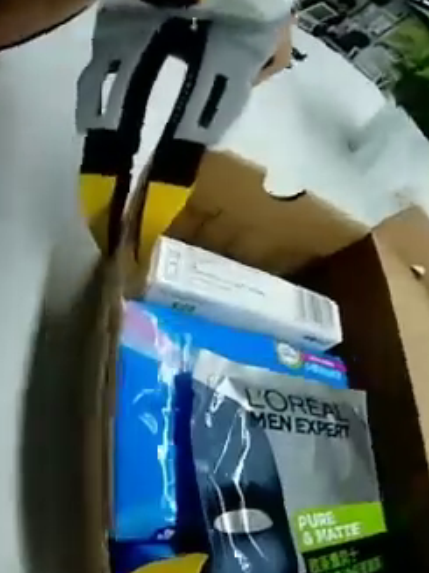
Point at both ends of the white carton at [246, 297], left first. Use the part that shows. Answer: [148, 269] and [344, 329]
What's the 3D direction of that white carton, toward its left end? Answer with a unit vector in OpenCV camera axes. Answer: [-0.87, -0.27, -0.41]
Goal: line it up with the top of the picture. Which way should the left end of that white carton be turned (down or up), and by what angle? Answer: Turn it 17 deg down.
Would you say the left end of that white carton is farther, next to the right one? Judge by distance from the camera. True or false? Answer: False.
